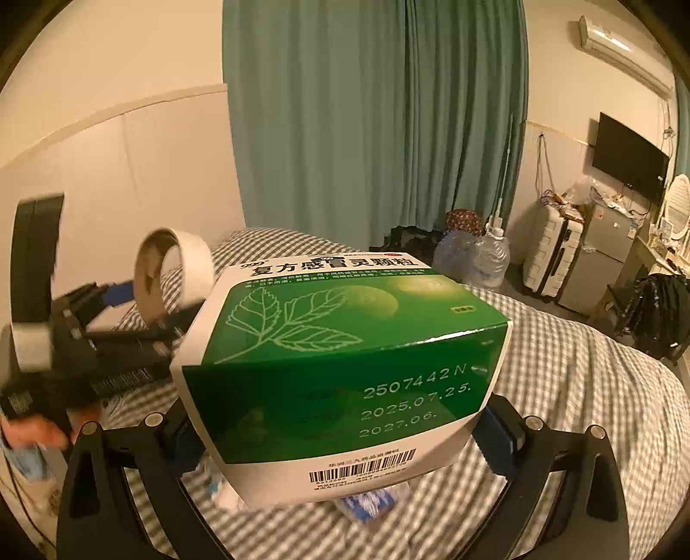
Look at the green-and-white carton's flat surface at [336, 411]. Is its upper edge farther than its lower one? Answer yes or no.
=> no
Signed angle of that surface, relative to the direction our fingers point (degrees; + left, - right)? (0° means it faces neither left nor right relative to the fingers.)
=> -13
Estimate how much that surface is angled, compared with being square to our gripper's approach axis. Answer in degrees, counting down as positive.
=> 6
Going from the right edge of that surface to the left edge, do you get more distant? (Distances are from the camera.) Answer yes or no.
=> no
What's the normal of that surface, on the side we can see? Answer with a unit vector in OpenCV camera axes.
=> (0.22, 0.31, -0.92)
